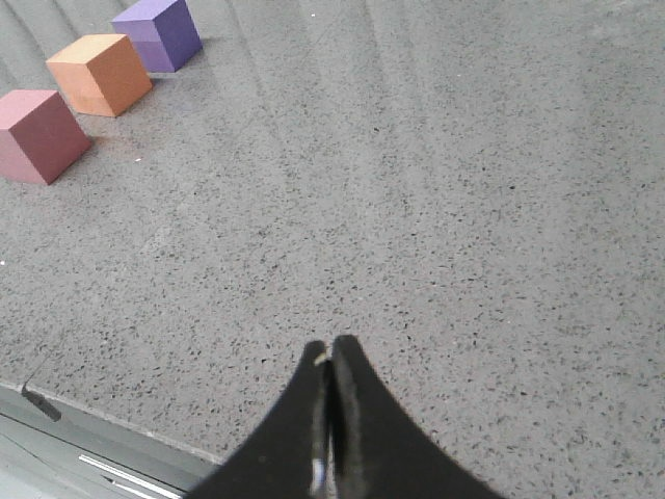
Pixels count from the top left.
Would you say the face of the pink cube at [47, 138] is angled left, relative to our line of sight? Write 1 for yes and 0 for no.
0
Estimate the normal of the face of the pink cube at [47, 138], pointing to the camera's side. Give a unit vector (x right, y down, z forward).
x=0.88, y=0.19, z=-0.43
